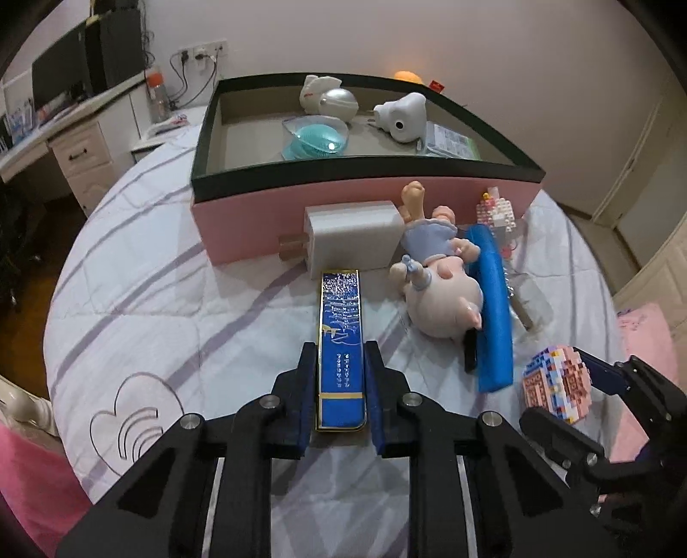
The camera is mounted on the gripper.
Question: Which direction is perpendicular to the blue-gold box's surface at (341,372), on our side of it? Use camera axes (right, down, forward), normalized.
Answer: x=0.08, y=-0.56, z=-0.82

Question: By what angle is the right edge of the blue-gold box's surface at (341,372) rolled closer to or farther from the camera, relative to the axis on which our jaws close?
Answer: 3° farther

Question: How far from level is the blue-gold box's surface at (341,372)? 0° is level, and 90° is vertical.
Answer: 3°

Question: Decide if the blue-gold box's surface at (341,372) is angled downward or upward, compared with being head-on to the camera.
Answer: up

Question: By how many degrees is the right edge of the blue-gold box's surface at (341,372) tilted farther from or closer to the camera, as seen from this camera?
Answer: 5° farther

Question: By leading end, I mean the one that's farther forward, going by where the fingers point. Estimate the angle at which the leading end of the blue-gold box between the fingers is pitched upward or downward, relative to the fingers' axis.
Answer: 41° up

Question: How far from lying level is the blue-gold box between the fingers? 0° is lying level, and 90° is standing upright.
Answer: 0°

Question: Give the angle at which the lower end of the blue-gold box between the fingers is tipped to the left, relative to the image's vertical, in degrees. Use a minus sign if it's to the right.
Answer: -1

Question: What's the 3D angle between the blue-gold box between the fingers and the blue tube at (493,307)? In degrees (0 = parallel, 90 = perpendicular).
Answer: 13°

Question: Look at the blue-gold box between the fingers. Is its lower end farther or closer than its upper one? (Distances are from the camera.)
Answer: closer

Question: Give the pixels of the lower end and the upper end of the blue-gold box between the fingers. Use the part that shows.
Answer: (342,430) and (340,270)

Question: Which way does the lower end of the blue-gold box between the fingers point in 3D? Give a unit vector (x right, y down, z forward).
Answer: x=0.02, y=0.82, z=-0.57

